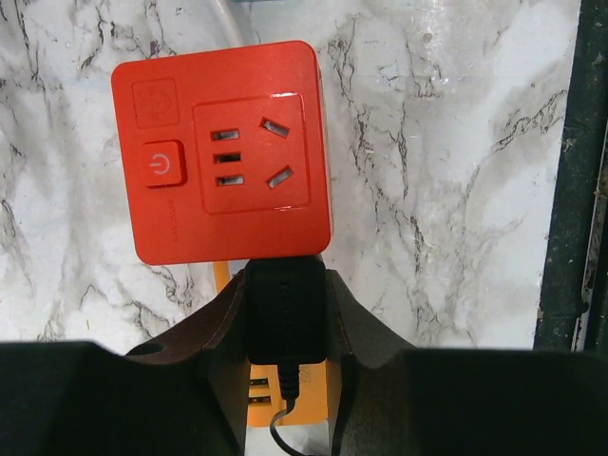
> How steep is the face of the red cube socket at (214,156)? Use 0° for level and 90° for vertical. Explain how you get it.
Normal (right, down, forward): (-0.06, 0.16, -0.99)
Up: (-0.06, 0.17, -0.98)
Result: 1 degree
